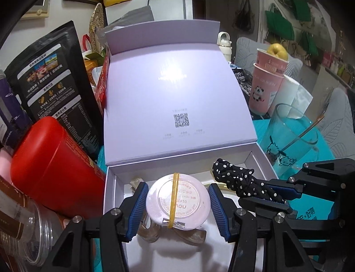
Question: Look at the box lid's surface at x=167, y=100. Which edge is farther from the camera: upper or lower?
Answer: Upper

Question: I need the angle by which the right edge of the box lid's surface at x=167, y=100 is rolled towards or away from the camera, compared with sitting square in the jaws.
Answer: 1° away

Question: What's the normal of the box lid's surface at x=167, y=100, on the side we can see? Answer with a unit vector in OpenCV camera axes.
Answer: (0.04, -0.28, -0.96)

